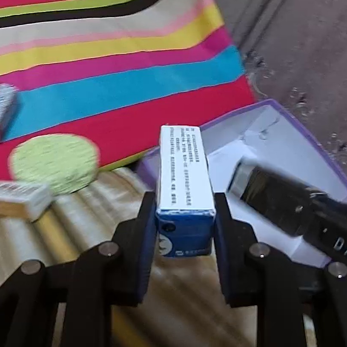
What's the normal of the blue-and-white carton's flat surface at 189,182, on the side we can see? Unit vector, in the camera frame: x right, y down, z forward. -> x=0.04, y=-0.76, z=-0.64
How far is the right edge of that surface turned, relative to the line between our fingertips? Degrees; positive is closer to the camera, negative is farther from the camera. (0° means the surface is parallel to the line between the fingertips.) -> -3
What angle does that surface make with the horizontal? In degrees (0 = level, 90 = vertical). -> 24 degrees
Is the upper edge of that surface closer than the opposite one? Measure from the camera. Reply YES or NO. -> NO
